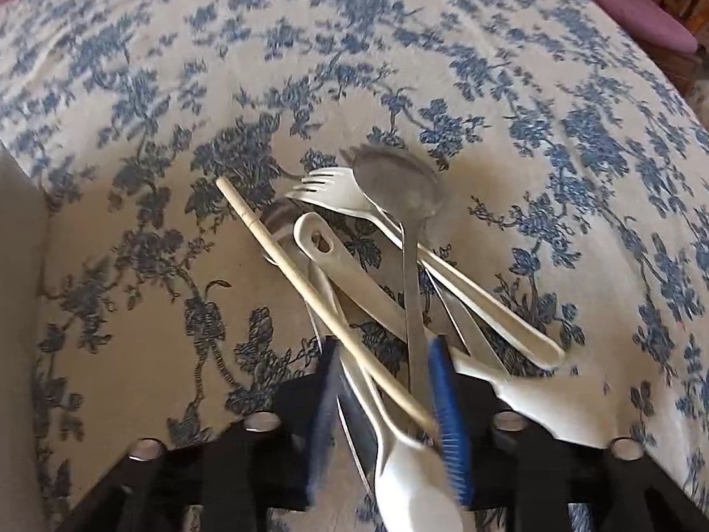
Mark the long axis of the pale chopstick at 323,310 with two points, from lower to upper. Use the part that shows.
437,435 and 218,178

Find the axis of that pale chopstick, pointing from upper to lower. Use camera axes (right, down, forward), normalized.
(0.65, 0.71, -0.27)

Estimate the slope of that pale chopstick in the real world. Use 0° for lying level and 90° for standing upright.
1 degree

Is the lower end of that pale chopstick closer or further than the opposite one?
Closer

